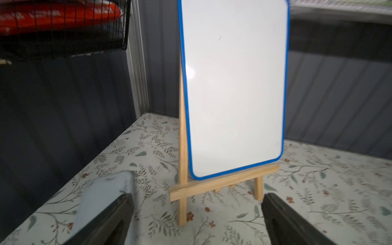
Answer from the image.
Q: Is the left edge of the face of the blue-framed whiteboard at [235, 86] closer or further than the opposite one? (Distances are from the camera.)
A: closer
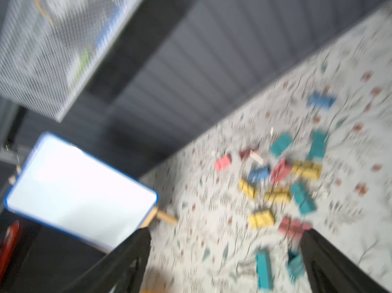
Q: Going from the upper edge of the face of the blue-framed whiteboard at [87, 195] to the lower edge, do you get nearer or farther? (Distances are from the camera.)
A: farther
